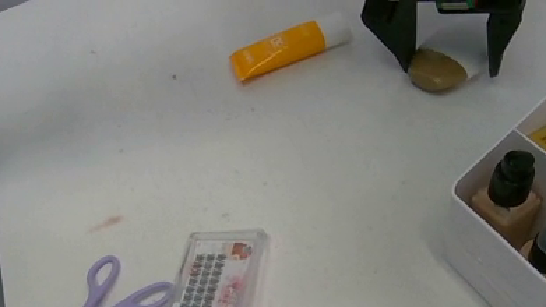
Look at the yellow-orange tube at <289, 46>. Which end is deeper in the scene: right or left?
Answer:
right
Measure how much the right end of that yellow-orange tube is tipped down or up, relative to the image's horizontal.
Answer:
20 deg up
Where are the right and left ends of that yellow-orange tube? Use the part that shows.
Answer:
<347, 25> and <233, 68>
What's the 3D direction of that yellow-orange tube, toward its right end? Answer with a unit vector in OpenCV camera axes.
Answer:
x=0.94, y=-0.33, z=0.09
